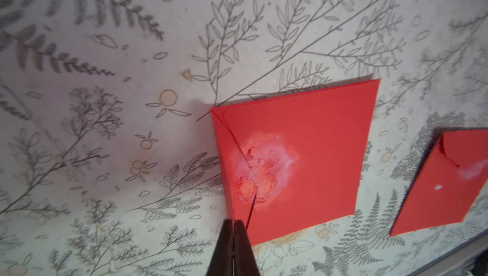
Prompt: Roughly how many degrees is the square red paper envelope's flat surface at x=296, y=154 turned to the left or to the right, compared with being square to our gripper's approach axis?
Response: To the right by 14°.

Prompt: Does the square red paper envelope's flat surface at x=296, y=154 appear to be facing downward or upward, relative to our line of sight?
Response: Downward.

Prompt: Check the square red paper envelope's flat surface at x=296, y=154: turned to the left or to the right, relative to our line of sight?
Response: To the right.

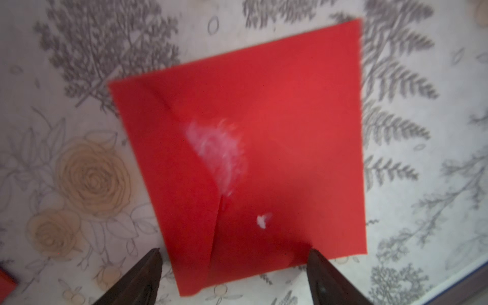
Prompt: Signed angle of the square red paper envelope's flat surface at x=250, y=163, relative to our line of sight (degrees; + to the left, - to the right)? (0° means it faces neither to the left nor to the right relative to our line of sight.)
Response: -4

